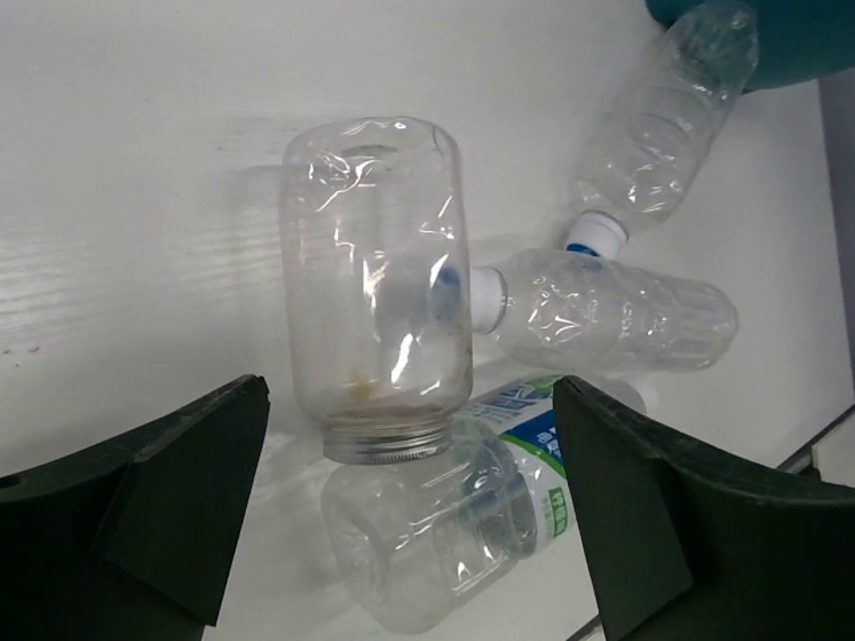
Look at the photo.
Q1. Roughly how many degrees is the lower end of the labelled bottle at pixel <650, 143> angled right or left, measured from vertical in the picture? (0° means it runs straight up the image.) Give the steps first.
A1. Ends: lower <580, 256>; upper <738, 1>
Result: 32° left

